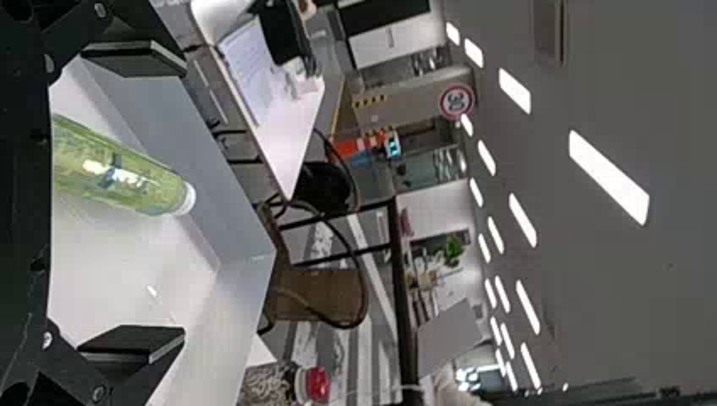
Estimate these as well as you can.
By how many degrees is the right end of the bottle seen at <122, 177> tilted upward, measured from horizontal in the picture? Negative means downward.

-23

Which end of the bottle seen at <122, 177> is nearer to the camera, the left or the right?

Left

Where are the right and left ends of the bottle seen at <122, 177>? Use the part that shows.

<192, 206> and <35, 141>

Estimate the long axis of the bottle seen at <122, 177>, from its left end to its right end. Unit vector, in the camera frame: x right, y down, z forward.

x=0.20, y=0.27, z=0.94

